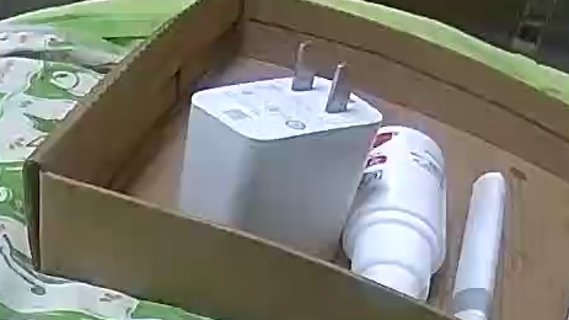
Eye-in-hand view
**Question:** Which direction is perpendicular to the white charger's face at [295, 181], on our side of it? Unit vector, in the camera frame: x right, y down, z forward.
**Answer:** x=0.59, y=0.52, z=-0.62

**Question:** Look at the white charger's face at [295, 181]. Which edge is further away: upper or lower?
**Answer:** the lower edge

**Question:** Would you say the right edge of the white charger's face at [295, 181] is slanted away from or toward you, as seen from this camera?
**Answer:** away from me

